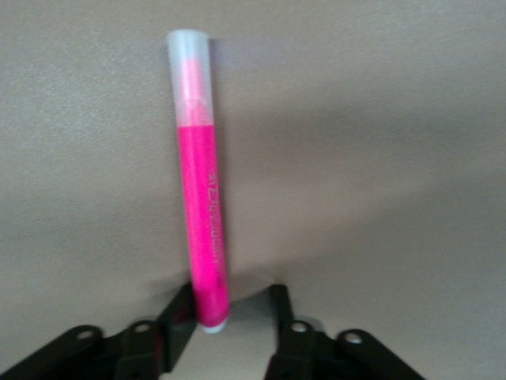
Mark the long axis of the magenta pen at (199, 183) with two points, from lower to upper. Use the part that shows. (212, 332) and (187, 29)
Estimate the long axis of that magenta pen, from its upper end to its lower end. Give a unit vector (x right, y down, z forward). (0.04, 0.98, 0.20)
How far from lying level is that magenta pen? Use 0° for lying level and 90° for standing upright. 2°
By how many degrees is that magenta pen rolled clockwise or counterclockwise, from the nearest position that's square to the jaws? counterclockwise by 2°
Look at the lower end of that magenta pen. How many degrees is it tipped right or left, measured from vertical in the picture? right by 5°
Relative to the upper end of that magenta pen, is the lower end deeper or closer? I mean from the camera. deeper
